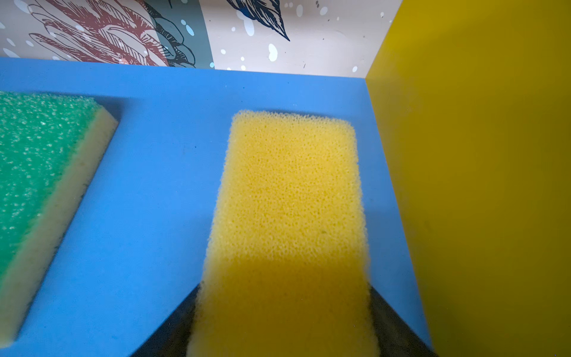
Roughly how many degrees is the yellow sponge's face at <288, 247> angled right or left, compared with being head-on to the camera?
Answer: Right by 6°
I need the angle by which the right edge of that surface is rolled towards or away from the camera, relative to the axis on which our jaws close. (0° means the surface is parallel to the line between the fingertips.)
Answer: Away by 5°
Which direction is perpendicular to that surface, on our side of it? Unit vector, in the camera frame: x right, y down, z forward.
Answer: [0.10, -0.42, -0.90]
